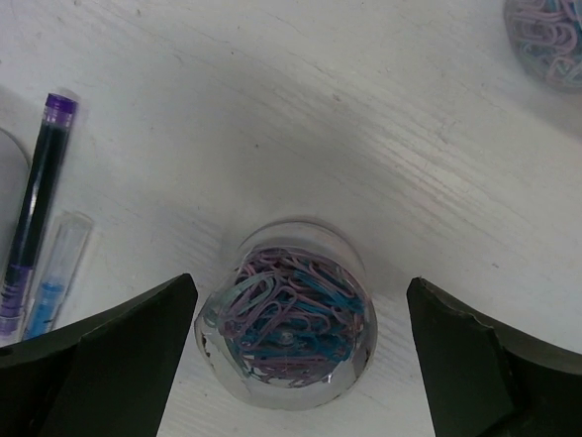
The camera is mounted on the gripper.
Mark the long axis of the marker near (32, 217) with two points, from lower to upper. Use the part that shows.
(0, 345) and (62, 96)
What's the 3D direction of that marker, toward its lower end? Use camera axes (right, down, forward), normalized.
(-0.39, 0.90, 0.21)
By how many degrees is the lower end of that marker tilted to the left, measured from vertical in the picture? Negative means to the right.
14
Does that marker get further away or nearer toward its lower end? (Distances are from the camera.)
Further away.
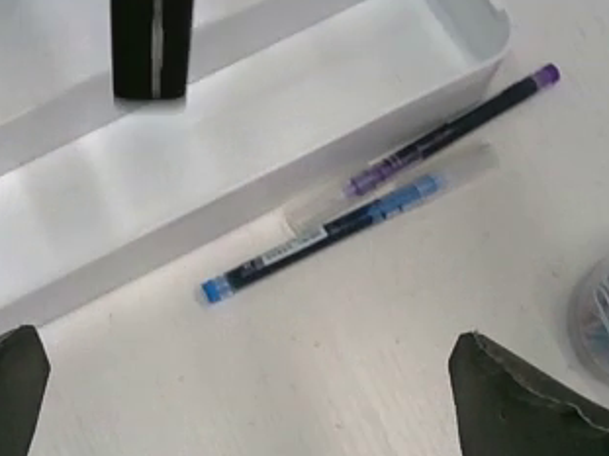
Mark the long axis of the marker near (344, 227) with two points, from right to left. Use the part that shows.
(490, 156) and (203, 295)
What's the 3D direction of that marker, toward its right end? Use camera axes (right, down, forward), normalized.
(0.89, -0.43, 0.17)
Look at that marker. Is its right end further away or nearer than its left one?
Further away.
